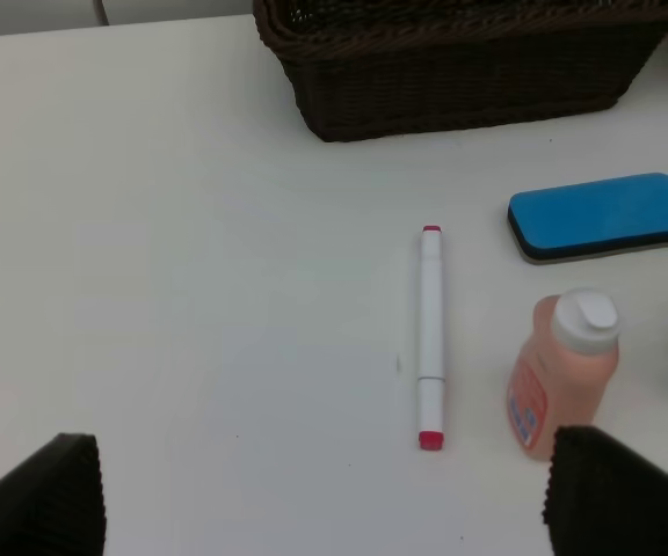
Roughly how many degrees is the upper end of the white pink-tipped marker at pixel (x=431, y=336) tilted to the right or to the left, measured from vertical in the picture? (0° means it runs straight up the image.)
0°

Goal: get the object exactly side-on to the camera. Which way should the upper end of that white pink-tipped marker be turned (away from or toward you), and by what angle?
Turn it toward me by 36°

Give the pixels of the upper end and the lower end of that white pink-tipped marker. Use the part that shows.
(x=431, y=226) and (x=432, y=450)

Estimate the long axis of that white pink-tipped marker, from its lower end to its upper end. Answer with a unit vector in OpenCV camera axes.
x=0.08, y=-0.77, z=0.64

